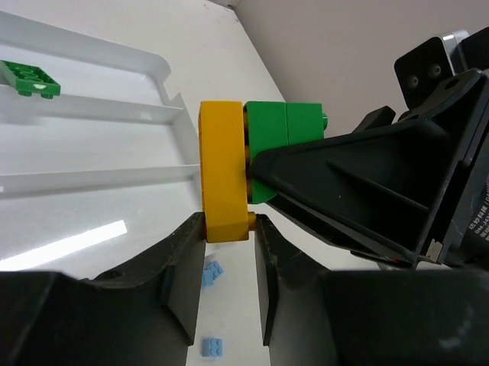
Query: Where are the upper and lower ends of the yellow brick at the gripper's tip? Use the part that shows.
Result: (219, 101) and (227, 241)
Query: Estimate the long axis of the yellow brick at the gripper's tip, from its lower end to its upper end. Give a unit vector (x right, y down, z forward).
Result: (-0.05, -1.00, -0.01)
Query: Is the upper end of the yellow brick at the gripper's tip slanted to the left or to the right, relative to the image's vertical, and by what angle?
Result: To the left by 3 degrees
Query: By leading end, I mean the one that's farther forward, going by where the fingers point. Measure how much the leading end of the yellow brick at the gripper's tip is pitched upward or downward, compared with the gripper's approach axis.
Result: Upward by 40 degrees
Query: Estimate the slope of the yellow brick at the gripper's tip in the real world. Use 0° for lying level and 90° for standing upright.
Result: 24 degrees
